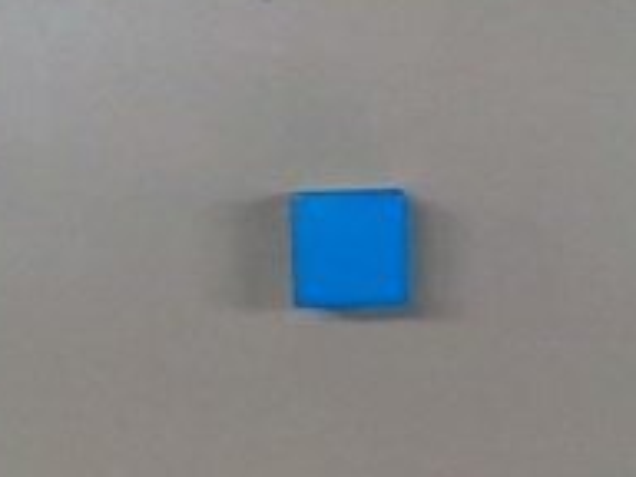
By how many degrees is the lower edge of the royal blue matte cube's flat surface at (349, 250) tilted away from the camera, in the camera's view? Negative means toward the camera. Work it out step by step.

Normal (right, down, forward): x=0.01, y=0.06, z=-1.00
Result: 4

